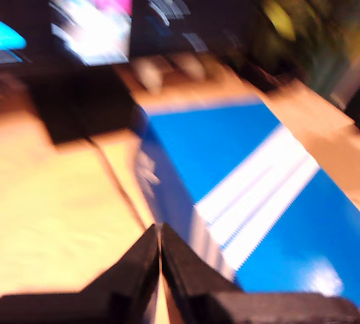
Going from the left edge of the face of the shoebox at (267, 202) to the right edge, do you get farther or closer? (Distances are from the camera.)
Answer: farther
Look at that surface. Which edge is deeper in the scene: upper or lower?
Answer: the upper edge
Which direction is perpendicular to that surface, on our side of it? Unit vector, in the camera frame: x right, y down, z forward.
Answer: (0.25, -0.68, -0.69)
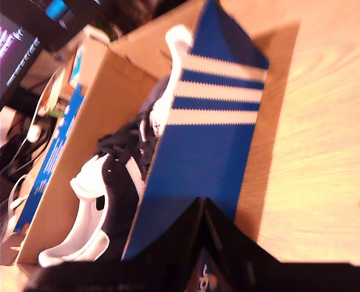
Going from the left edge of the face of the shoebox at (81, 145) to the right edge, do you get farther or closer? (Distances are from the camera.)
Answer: farther
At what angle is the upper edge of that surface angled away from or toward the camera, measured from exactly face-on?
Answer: 2 degrees toward the camera
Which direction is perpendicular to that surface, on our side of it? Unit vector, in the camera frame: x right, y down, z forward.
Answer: (0.68, 0.04, -0.73)
